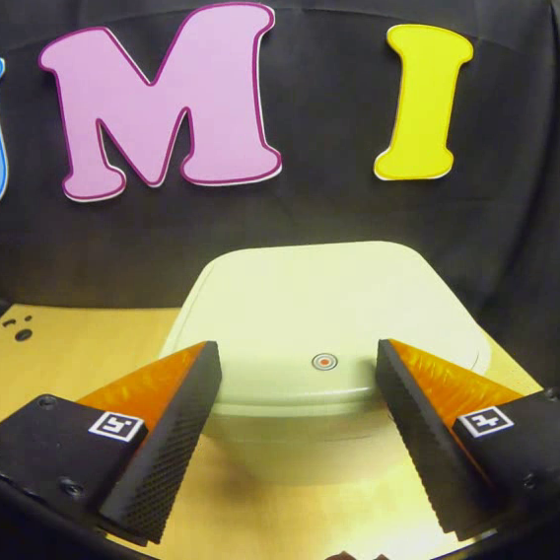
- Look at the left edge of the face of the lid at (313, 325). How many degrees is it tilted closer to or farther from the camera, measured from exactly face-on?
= 0 degrees
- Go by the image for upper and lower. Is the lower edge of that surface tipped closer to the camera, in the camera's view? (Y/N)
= Y
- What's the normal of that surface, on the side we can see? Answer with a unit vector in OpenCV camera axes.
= x=-0.06, y=-0.83, z=-0.55
